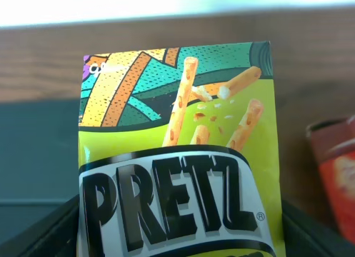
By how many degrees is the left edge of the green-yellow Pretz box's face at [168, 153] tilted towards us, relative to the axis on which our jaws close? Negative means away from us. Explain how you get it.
Normal (right, down, forward): [-0.04, -0.32, -0.95]
Line between the fingertips: [1.00, 0.01, 0.02]
Result: -3
